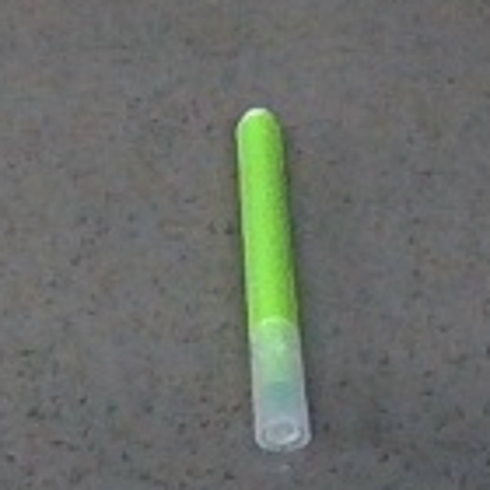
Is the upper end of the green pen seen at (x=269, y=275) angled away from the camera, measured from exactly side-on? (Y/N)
Y
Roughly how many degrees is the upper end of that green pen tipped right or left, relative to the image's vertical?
4° left
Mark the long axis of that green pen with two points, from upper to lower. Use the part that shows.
(x=258, y=109) and (x=281, y=450)
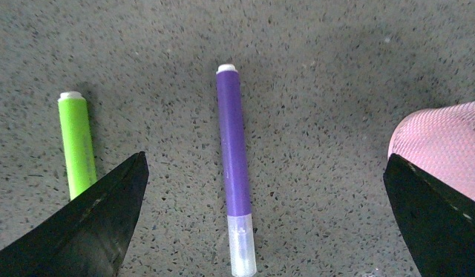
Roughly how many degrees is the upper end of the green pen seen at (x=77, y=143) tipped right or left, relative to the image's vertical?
8° left
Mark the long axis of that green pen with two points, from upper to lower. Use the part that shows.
(x=71, y=91) and (x=84, y=196)
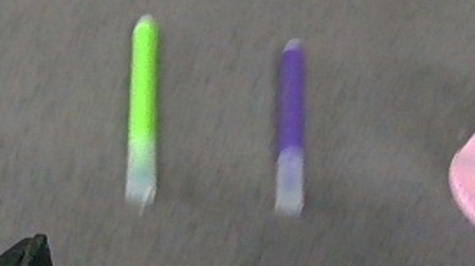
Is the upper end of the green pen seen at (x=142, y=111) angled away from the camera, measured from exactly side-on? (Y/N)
Y
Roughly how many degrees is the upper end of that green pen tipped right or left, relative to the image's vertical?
2° right
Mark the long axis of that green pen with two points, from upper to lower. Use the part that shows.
(x=145, y=16) and (x=139, y=205)
